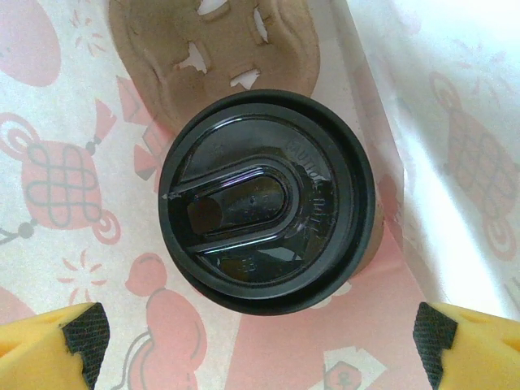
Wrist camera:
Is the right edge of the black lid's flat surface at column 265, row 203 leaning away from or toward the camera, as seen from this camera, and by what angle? Toward the camera by 9 degrees
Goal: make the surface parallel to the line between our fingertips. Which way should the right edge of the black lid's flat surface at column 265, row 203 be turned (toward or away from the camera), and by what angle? Turn it away from the camera by 10 degrees
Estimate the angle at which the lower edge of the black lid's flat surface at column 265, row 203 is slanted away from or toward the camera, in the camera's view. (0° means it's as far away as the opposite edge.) Toward the camera by 3 degrees
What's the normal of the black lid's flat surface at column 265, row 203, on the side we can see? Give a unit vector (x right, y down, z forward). x=-0.16, y=-0.08, z=-0.98
